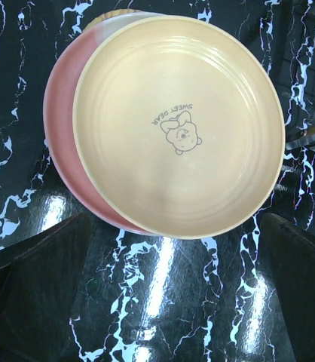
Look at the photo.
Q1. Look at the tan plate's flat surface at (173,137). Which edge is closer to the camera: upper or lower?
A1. Lower.

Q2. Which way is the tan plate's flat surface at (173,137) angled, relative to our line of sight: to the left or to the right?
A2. Right.

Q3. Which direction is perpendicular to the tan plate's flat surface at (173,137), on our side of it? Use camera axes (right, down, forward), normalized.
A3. (0.20, -0.07, -0.98)

